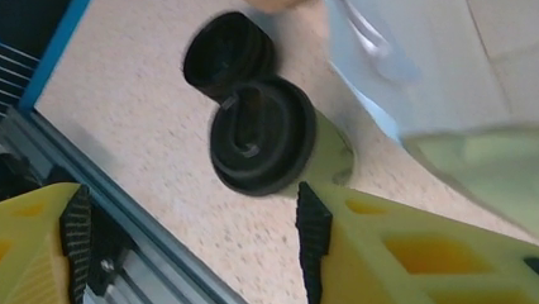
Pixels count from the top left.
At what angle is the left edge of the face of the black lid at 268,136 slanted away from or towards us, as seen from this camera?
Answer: 34 degrees away
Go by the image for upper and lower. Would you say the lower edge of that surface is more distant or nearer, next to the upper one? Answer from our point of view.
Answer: Nearer
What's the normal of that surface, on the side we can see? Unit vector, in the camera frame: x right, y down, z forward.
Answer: [-0.55, -0.21, -0.81]
